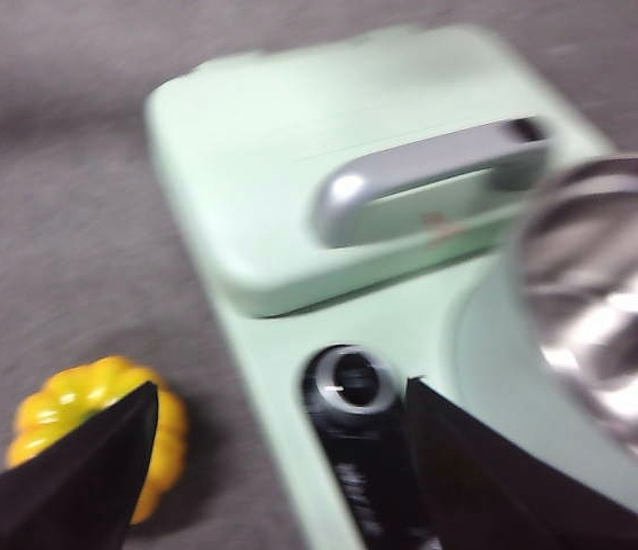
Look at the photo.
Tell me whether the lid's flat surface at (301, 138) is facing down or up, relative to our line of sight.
up
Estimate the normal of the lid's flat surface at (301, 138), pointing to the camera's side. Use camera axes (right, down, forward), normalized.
x=0.12, y=-0.52, z=-0.85
